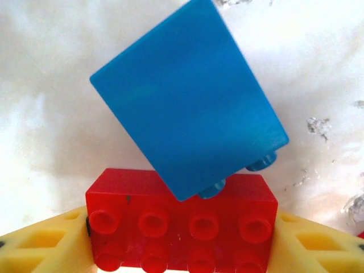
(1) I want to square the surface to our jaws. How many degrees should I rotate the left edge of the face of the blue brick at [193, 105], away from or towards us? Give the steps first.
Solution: Normal (right, down, forward): x=-0.06, y=0.29, z=-0.96
Line between the fingertips: x=1.00, y=0.01, z=0.01
Result: turn it 4° towards us
